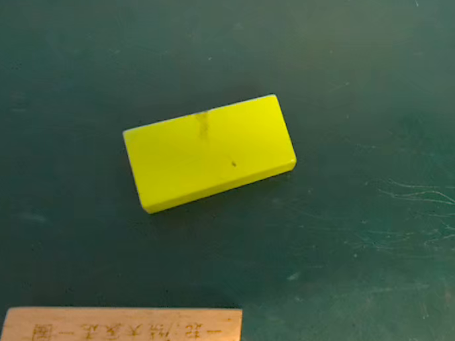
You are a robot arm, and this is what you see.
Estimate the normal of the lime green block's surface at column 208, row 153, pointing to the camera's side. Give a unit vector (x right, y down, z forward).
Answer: [-0.05, -0.18, -0.98]
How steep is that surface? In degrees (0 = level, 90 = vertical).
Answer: 0 degrees
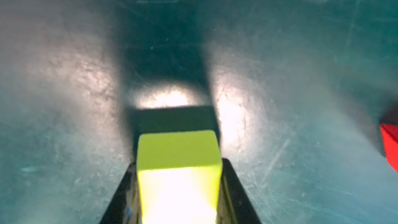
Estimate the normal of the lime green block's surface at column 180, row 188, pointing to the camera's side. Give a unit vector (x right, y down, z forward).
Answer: [0.11, 0.65, -0.75]
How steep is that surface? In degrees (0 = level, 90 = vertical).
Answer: 5 degrees
